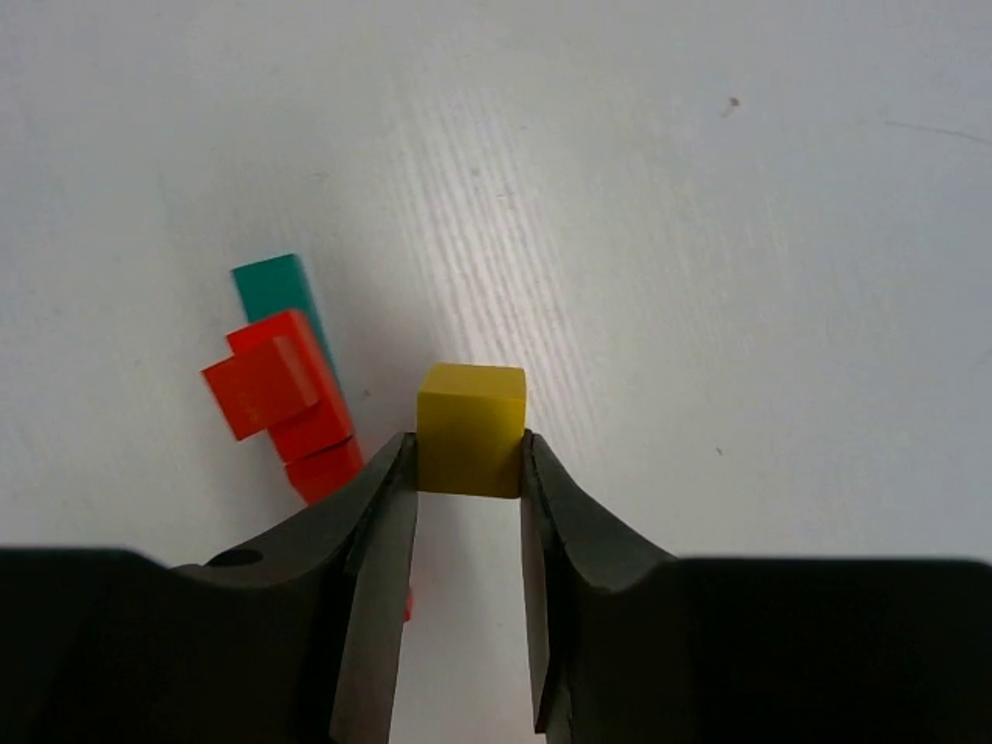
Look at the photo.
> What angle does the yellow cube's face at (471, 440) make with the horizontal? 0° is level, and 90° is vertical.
13°
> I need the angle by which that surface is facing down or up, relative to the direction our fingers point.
up by 36°
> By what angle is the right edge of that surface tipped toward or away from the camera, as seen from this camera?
toward by 5°
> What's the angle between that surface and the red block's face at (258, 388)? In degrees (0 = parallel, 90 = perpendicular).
14°
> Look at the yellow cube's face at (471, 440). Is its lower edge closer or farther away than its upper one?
farther away
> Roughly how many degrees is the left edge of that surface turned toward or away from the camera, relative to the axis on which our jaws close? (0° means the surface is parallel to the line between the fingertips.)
away by 2°
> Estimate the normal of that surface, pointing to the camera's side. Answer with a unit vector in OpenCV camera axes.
(-0.04, 0.24, -0.97)
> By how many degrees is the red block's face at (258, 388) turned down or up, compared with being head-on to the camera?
down by 5°
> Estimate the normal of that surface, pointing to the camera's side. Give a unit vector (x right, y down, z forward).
(0.12, 0.05, -0.99)
